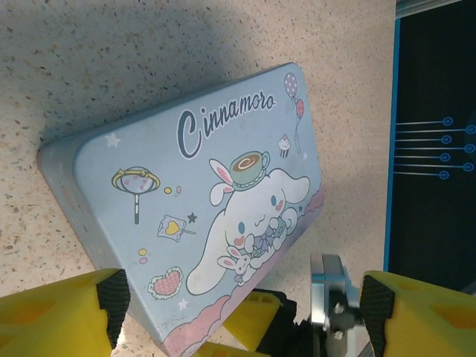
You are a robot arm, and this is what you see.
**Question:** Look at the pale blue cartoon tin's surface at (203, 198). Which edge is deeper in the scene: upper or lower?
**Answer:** lower

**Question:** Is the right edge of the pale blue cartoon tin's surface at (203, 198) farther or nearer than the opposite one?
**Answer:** farther

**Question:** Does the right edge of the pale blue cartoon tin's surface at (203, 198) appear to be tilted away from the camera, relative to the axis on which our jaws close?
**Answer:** yes

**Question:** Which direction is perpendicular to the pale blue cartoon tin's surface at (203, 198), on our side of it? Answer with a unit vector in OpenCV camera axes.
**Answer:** [0.71, 0.08, -0.70]

